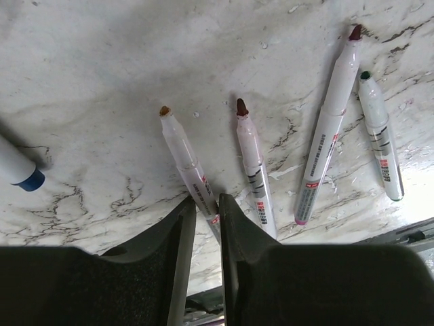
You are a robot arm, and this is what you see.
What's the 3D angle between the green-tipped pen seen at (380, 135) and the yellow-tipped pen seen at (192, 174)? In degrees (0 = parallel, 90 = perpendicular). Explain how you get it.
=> Ends: upper (363, 71); lower (396, 201)
Axis, lower to upper (right, down, forward): [-0.57, -0.46, -0.68]
Other ends: upper (160, 107); lower (224, 241)
Other axis, lower to upper: [-0.22, -0.64, -0.73]
Result: 23°.
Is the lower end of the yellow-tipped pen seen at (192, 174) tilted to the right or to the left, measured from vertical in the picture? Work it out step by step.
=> Ends: lower (224, 241); upper (160, 107)
Result: To the right.
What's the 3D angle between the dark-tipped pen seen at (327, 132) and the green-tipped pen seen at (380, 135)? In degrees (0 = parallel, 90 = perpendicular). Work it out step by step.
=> Ends: upper (359, 25); lower (298, 224)
Axis, lower to upper (right, down, forward): [-0.09, -0.65, -0.75]
Other ends: upper (363, 71); lower (396, 201)
Other axis, lower to upper: [-0.57, -0.46, -0.68]
Result: 30°.
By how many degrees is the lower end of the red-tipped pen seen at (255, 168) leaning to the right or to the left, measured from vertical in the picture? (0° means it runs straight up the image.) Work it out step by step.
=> Ends: lower (271, 240); upper (239, 98)
Result: To the right by 13°.
